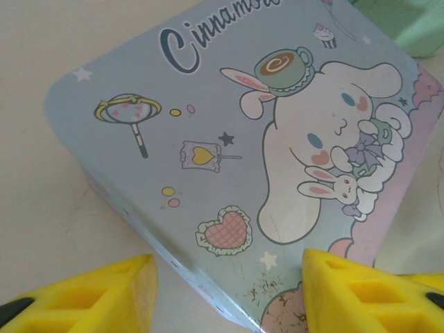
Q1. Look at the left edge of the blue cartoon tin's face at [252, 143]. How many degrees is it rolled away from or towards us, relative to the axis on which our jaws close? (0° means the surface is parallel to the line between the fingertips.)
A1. Towards by 18°

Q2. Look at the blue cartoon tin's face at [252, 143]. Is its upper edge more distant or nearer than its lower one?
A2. More distant

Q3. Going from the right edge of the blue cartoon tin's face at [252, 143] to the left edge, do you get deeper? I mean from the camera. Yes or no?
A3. No

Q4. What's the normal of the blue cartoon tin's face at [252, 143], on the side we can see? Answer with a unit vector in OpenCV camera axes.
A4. x=0.29, y=-0.31, z=-0.90

